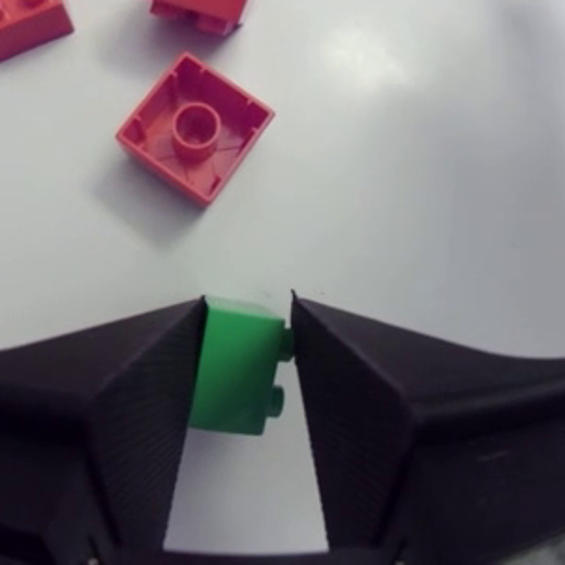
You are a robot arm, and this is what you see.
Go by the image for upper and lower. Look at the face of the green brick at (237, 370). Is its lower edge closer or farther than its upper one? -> Farther
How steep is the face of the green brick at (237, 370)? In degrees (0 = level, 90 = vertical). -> 6°
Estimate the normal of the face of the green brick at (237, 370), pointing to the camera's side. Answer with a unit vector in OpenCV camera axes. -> (0.16, 0.15, -0.97)
